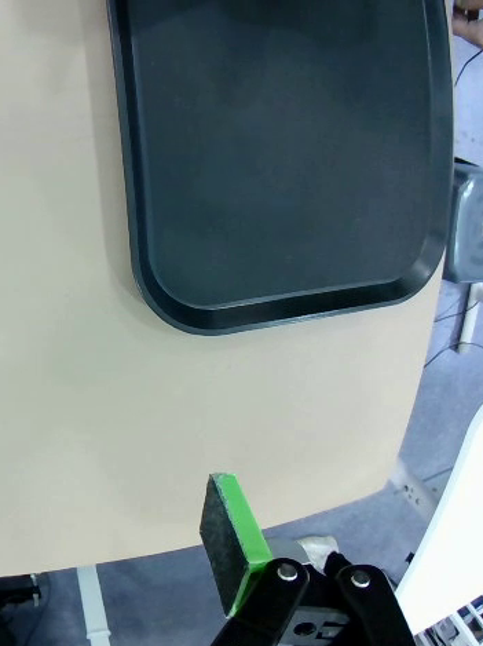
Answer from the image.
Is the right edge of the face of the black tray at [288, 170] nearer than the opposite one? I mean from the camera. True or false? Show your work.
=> Normal (right, down, forward): x=0.42, y=0.38, z=-0.82
Result: False.
